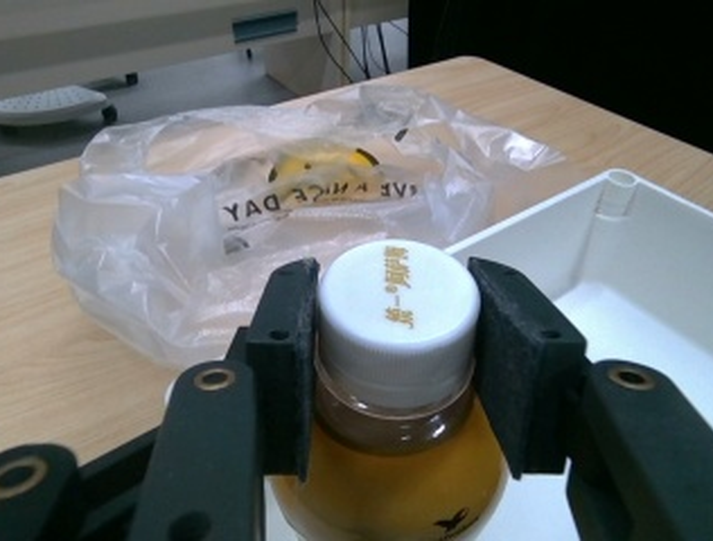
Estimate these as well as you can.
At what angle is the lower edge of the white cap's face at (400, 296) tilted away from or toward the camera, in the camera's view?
toward the camera by 48°
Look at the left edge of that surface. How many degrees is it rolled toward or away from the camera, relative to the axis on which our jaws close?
toward the camera by 1°
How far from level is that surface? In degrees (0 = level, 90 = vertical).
3°
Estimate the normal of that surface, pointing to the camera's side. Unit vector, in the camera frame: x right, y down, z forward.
x=0.03, y=-0.77, z=-0.63
